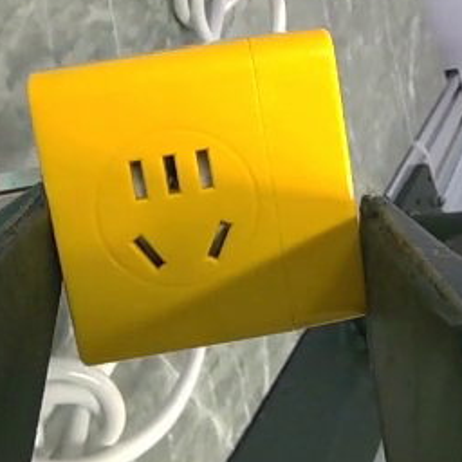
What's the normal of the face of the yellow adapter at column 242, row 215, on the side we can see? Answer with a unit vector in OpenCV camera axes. (0.05, 0.24, -0.97)
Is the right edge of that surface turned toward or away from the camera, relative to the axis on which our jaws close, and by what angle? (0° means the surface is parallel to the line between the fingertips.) Away by 4 deg
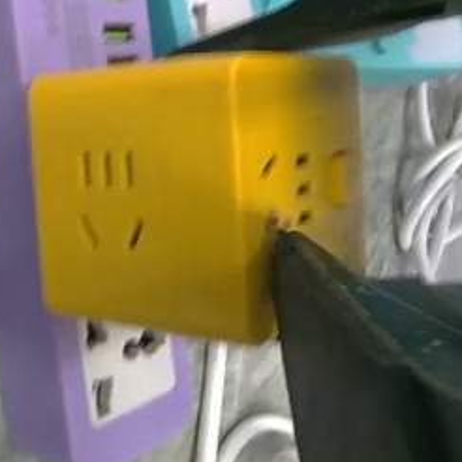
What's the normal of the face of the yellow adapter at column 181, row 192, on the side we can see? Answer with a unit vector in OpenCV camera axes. (-0.53, 0.18, -0.83)
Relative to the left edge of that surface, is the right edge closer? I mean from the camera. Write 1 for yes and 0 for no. 1
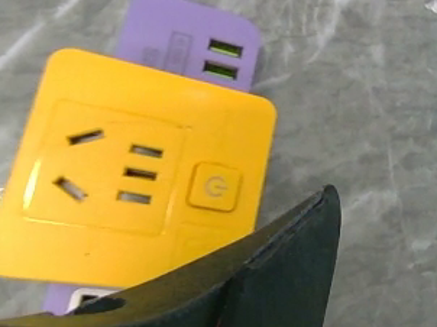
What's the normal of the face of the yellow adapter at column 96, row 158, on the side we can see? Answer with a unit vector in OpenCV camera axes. (0.13, -0.14, -0.98)
